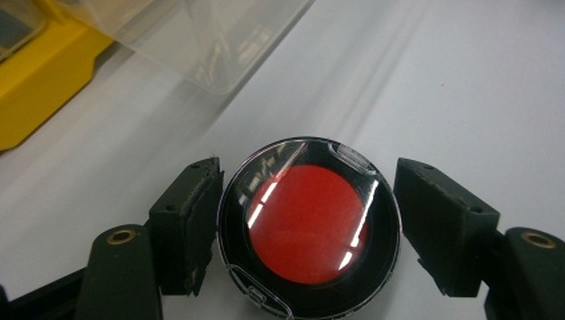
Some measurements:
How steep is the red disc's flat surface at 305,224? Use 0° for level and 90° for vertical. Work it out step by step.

Normal (right, down, forward): [0.00, -0.39, -0.92]
Up: [0.01, -0.43, -0.90]
Result: 2°.

